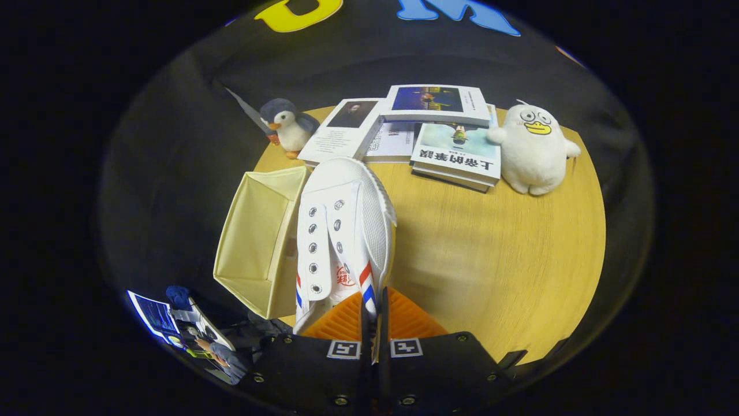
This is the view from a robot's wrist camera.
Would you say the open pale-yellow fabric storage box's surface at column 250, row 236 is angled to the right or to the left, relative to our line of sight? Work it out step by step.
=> Normal (right, down, forward): x=0.92, y=0.05, z=-0.40
Result: Right.
